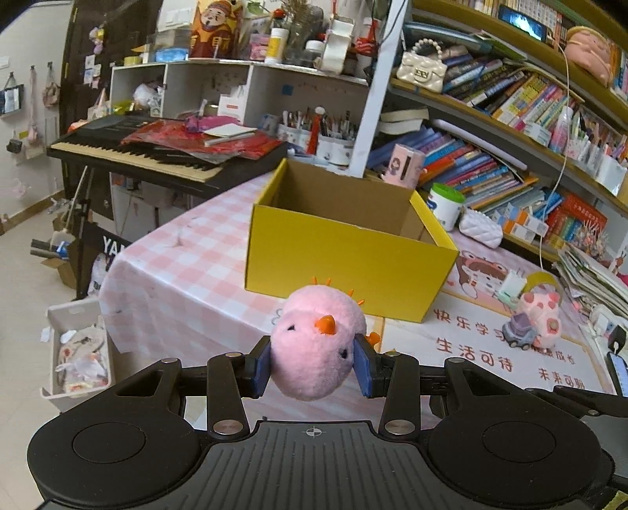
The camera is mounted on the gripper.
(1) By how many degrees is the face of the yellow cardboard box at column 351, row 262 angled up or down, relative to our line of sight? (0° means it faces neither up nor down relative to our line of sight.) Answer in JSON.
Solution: {"direction": "down", "degrees": 34}
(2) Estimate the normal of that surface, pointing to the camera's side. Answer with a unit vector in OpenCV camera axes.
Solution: x=-0.03, y=0.54, z=-0.84
